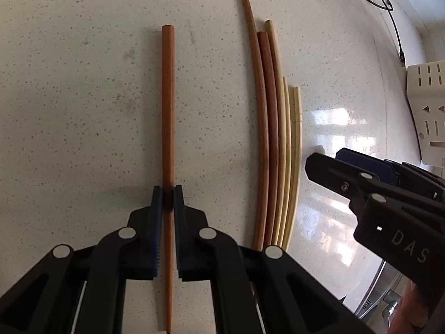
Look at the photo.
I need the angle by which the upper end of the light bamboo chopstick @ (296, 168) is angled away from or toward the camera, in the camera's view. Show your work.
Ends: upper (295, 86); lower (284, 250)
Axis, lower to upper (right, down, forward): x=0.02, y=-0.99, z=-0.17
Result: Toward by 11°

